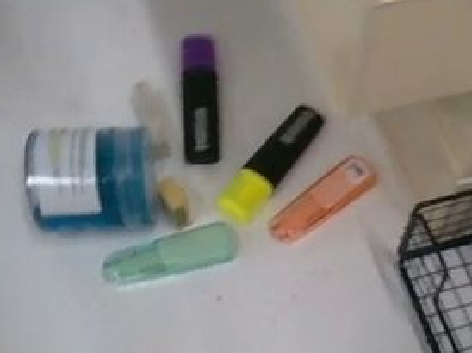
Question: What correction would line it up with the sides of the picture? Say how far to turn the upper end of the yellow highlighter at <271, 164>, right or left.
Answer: turn it left by 39 deg

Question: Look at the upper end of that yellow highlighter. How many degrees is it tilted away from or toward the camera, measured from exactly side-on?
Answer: away from the camera by 29 deg

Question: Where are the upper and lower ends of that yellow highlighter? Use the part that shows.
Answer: <315, 110> and <227, 217>

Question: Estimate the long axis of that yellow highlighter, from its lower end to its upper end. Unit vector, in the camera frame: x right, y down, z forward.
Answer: x=0.58, y=-0.68, z=0.44

